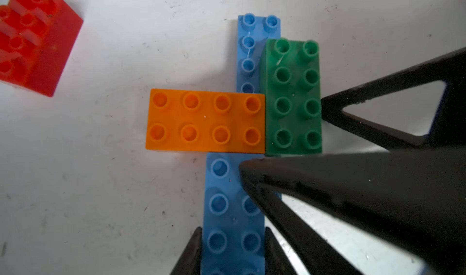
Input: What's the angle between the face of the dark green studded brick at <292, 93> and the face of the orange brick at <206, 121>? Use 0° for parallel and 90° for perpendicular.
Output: 1°.
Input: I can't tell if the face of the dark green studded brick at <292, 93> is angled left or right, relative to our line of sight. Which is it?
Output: Right.
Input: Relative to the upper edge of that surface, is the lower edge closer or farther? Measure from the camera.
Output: Closer.
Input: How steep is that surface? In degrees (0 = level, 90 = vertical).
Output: 1°.
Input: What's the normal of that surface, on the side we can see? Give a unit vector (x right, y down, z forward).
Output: (0.07, -0.17, -0.98)
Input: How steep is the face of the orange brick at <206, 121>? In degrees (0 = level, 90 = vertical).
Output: 1°.
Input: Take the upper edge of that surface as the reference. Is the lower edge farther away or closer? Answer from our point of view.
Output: Closer.
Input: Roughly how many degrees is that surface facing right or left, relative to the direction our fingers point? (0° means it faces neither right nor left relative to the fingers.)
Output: 4° right.
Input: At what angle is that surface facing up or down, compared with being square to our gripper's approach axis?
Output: 34° up.
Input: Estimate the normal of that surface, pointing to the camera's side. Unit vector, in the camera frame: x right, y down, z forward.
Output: (0.06, -0.16, -0.99)
